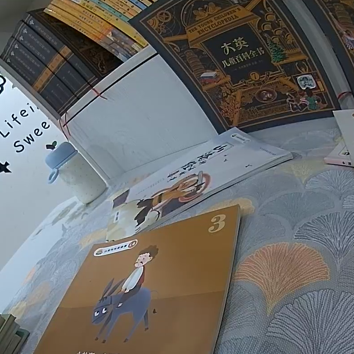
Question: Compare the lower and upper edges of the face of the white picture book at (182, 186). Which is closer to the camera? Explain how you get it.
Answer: Normal (right, down, forward): (-0.48, -0.83, -0.28)
Result: the lower edge

